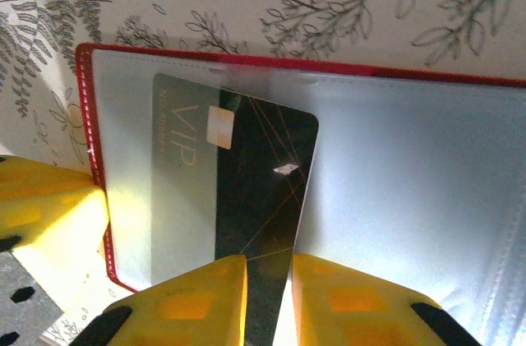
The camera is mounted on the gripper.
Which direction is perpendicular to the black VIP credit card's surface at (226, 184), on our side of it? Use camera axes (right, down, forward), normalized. [-0.42, 0.30, -0.86]
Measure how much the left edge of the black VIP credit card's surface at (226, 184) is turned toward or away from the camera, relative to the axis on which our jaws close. away by 25 deg
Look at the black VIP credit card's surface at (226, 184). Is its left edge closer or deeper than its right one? deeper
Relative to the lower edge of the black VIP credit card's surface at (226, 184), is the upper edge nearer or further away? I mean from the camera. nearer
